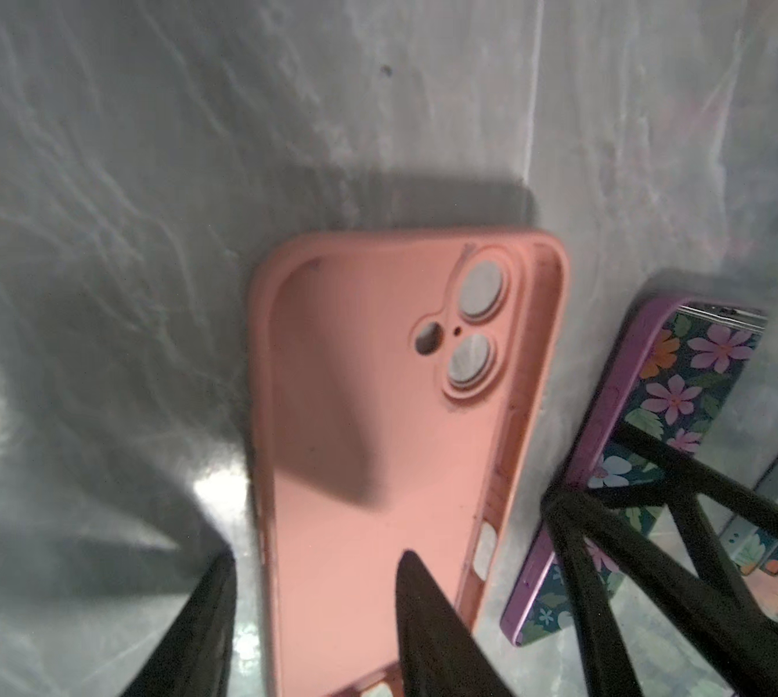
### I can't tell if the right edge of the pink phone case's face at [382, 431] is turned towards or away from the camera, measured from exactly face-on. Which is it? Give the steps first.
Normal (right, down, forward): (0.53, 0.37, -0.76)
Result: away from the camera

